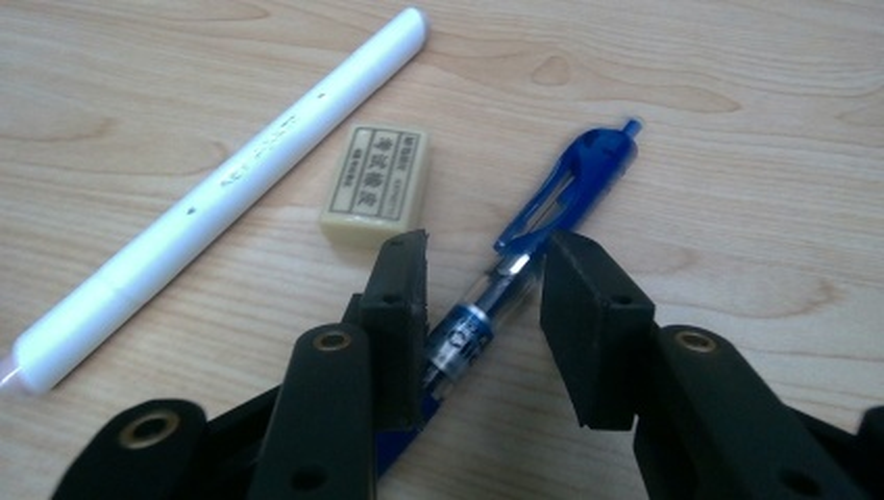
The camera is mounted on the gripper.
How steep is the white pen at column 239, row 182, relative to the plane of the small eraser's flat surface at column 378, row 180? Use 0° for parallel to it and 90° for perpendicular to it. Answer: 1°.
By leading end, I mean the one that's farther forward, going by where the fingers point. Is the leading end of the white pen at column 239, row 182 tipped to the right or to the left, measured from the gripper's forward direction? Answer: Right.
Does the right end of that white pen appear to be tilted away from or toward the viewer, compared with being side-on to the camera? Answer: Away.
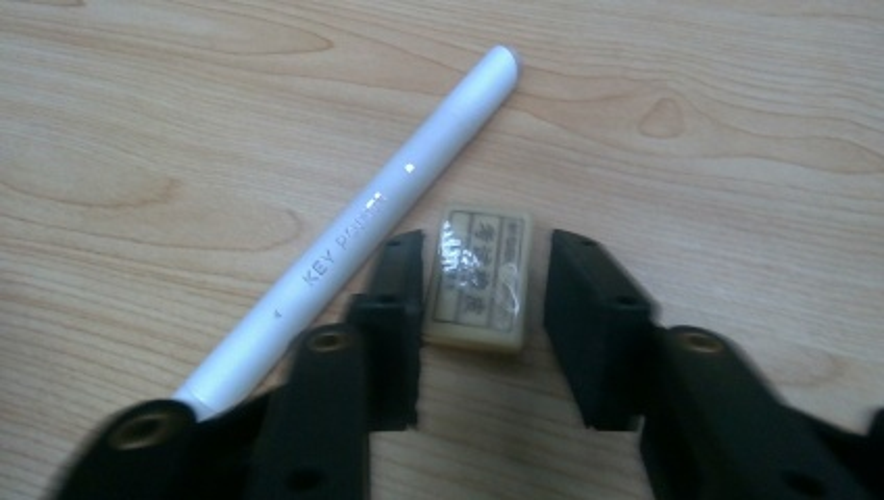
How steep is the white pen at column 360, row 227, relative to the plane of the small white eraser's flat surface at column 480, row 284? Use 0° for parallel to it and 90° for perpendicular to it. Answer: 1°.
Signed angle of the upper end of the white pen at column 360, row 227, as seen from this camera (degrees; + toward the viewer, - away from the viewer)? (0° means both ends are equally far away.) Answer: -13
